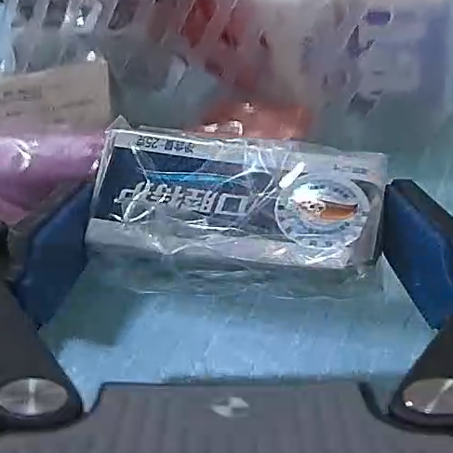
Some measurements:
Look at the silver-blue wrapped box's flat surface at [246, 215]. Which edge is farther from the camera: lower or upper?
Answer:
upper
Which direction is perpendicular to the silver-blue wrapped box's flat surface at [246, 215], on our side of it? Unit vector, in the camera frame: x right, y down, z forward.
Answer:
(-0.10, -0.52, -0.85)
